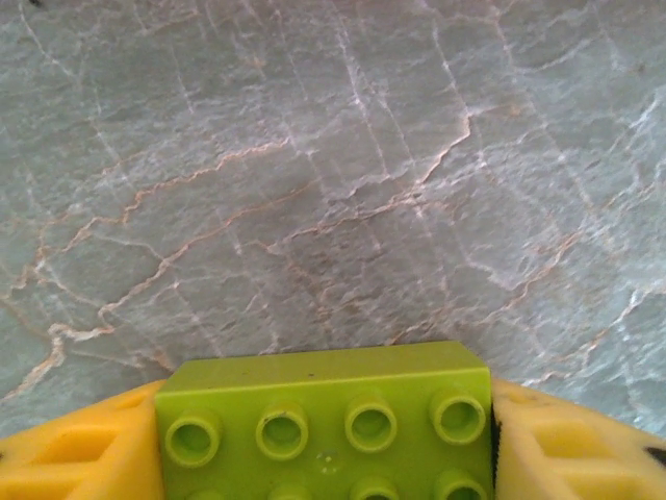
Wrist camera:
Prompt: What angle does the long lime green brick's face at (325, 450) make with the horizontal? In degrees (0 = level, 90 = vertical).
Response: 2°

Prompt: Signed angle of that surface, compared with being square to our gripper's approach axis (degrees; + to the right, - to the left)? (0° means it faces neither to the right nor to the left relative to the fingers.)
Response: 2

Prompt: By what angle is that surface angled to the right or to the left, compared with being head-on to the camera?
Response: 0°

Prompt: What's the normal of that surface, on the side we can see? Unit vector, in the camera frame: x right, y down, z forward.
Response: x=0.02, y=0.04, z=-1.00

